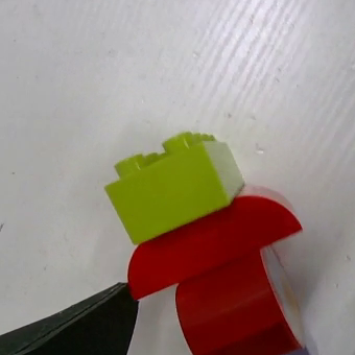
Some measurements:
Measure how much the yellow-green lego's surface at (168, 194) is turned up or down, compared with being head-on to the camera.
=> 8 deg down
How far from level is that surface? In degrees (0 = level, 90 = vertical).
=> 2 deg
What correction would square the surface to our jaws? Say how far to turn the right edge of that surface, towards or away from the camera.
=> turn it 1 deg towards the camera
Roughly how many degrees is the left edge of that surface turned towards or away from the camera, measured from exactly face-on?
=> 12 deg away from the camera
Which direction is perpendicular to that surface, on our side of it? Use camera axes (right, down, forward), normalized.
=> x=-0.19, y=0.09, z=-0.98
